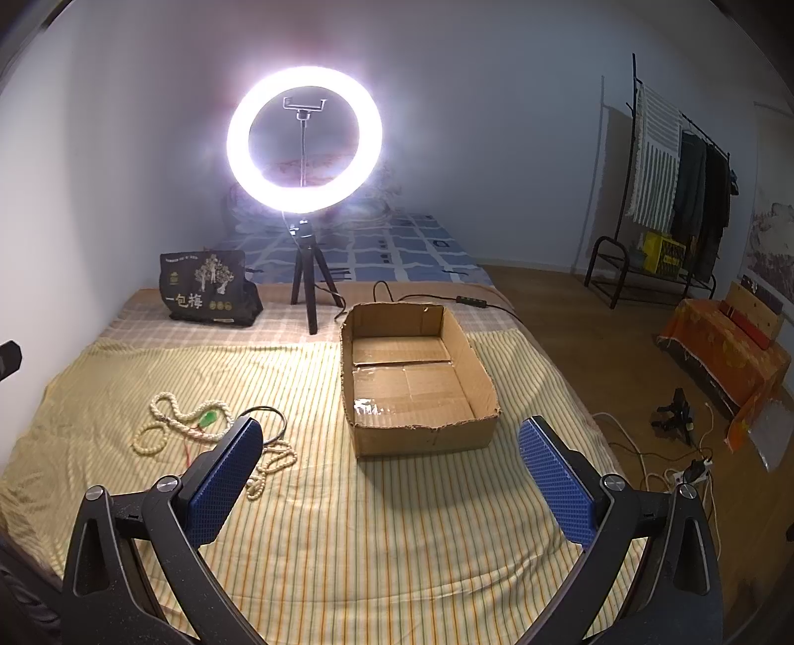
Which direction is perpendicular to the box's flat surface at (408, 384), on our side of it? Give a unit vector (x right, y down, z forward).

(0.05, -0.86, -0.52)

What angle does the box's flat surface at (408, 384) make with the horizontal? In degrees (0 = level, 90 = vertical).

1°

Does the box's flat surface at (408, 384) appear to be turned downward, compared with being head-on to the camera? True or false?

false

